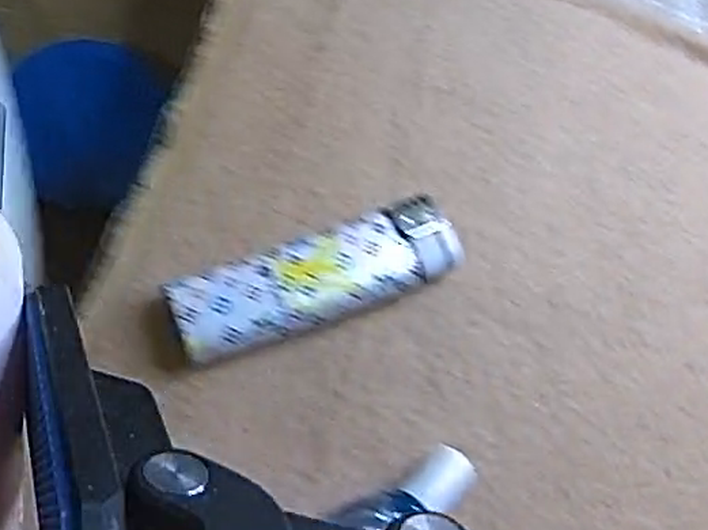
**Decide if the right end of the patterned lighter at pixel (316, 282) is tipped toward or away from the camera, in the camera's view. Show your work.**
Ends: right (453, 224); left (176, 335)
Axis, left to right (right, down, forward): (0.87, -0.33, 0.35)
Result: Away from the camera.

